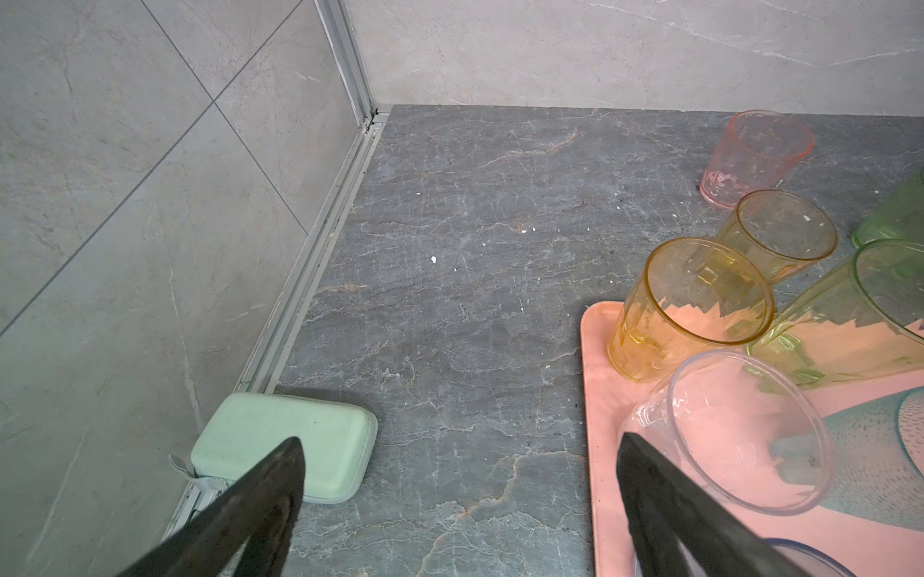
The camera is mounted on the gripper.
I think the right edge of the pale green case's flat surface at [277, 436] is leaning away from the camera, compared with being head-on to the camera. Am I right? no
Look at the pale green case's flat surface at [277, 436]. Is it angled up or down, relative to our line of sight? up
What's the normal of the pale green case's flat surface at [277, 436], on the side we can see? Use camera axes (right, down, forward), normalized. x=-0.16, y=-0.59, z=-0.79
